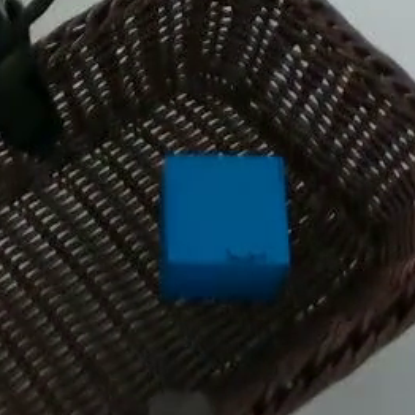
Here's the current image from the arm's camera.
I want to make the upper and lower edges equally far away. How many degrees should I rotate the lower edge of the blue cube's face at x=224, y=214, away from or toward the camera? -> Turn it away from the camera by 33°
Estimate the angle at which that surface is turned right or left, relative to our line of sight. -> Right by 9°
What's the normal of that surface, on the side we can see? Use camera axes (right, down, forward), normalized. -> [0.12, -0.55, -0.82]
